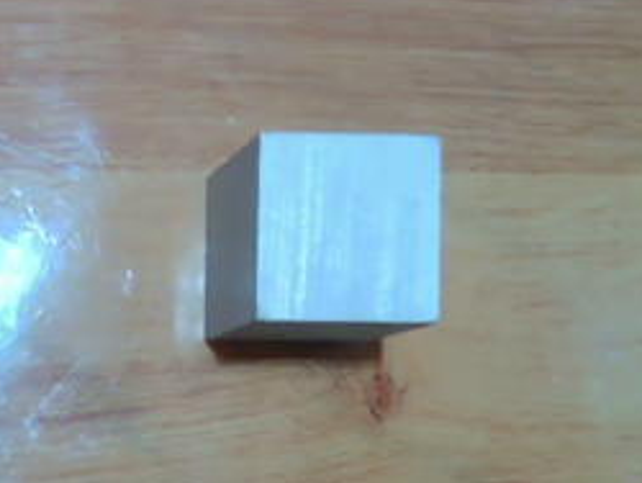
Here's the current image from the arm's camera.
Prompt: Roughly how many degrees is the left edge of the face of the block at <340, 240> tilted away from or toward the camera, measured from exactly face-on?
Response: 21 deg toward the camera

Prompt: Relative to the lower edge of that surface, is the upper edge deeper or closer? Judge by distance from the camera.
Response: deeper

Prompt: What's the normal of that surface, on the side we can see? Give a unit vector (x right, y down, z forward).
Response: x=0.33, y=-0.18, z=-0.93

